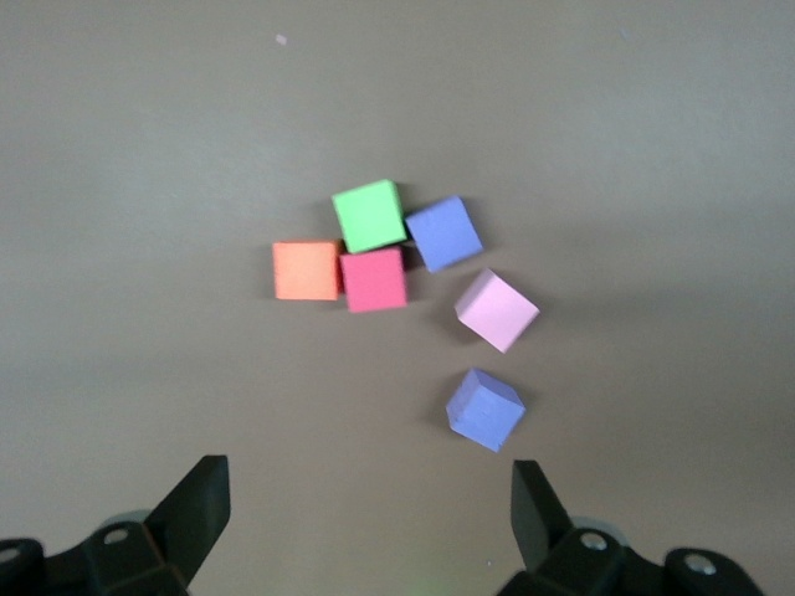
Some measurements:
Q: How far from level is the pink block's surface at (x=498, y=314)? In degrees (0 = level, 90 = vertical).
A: 0°.
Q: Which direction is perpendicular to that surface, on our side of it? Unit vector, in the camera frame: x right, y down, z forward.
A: [-0.02, 0.19, -0.98]
